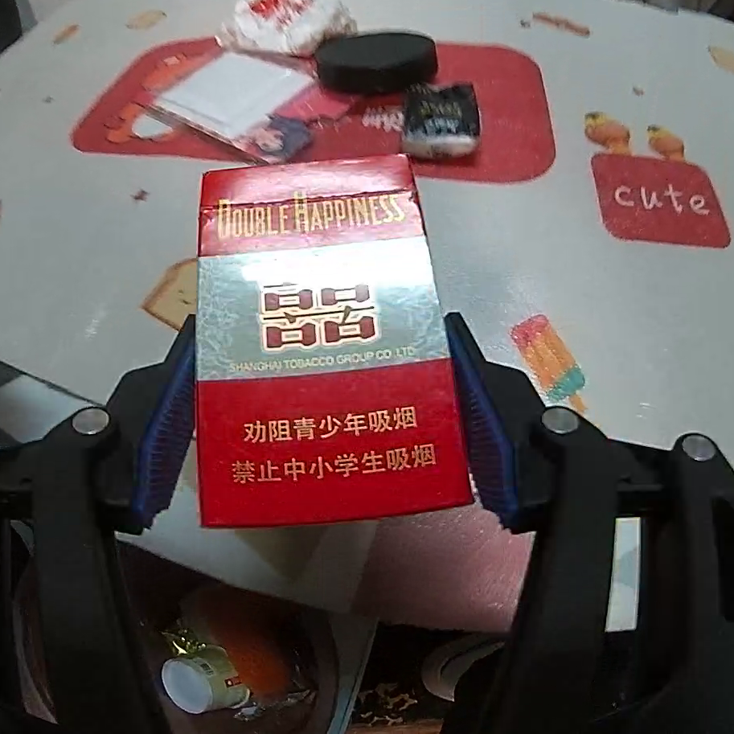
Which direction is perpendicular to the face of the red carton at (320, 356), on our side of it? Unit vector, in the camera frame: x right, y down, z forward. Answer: (0.04, -0.20, -0.98)
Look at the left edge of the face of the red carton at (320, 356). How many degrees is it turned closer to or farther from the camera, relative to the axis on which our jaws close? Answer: Farther from the camera by 3°
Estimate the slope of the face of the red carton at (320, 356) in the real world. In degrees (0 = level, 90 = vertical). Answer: 14°
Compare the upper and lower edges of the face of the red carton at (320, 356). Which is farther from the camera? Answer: The upper edge
